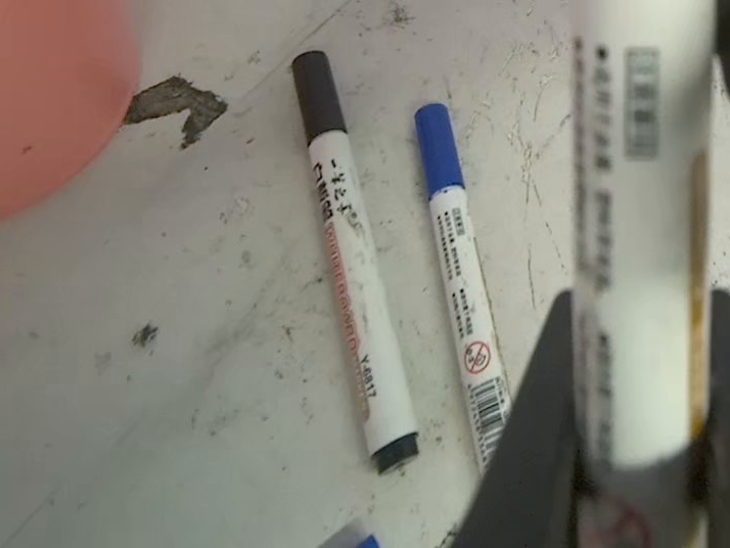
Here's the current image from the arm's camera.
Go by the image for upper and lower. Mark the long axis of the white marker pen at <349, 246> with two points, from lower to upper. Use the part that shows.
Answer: <398, 465> and <306, 52>
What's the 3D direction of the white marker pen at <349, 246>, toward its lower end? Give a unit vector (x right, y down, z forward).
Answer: x=0.29, y=0.90, z=-0.32
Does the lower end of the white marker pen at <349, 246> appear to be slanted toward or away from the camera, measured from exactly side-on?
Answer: toward the camera
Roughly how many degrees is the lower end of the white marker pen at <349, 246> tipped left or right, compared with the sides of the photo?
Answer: right by 13 degrees
